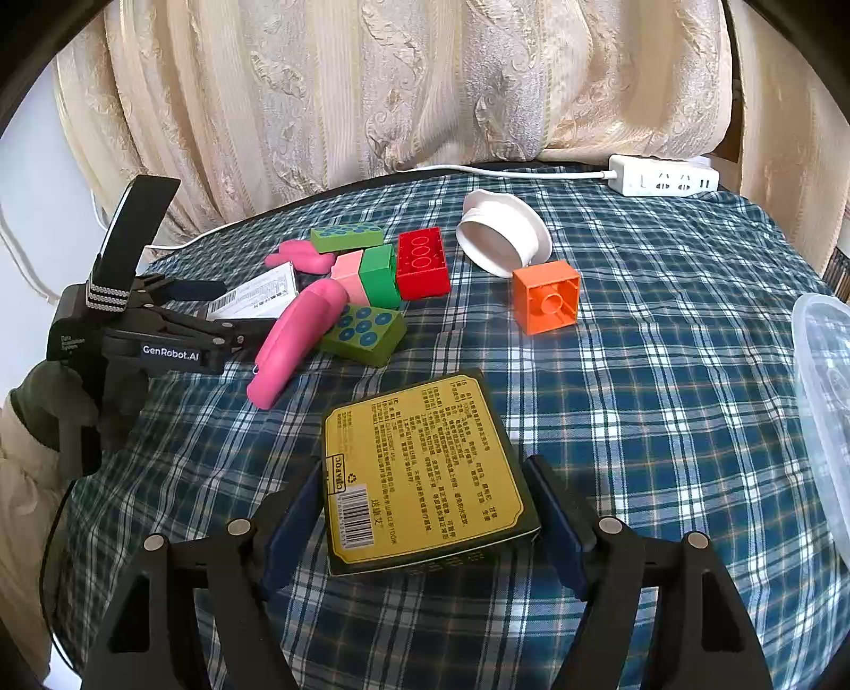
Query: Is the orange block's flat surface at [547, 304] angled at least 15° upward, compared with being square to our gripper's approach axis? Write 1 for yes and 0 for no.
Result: 0
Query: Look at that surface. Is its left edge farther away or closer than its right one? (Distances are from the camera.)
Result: closer
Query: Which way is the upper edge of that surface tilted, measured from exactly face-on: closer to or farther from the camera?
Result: closer to the camera
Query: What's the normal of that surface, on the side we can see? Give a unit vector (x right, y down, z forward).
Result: x=0.19, y=0.58, z=-0.79
